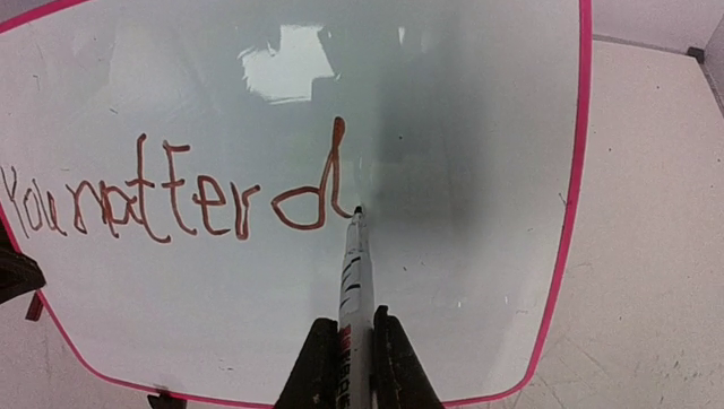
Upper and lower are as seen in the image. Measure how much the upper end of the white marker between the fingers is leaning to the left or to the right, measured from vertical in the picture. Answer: 1 degree right
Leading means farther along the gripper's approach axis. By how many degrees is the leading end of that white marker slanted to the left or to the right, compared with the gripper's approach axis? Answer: 1 degree right
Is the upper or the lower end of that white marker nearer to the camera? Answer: Lower
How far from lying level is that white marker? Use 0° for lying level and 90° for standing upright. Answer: 45 degrees
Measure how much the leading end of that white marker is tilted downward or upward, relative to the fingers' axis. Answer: 18 degrees down
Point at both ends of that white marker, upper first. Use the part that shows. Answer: <358, 207> and <355, 408>
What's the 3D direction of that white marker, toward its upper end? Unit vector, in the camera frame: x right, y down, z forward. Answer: x=0.00, y=-0.31, z=0.95
